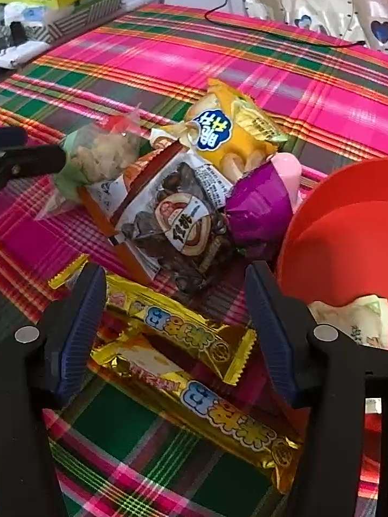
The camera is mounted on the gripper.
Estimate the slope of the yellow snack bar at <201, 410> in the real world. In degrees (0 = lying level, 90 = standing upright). 2°
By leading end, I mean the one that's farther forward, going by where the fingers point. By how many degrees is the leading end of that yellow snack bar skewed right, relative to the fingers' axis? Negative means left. -53
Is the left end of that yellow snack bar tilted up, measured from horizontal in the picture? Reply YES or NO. YES
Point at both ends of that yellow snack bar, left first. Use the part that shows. <106, 336> and <304, 469>
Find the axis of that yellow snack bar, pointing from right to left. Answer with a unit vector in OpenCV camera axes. [-0.80, -0.49, 0.34]
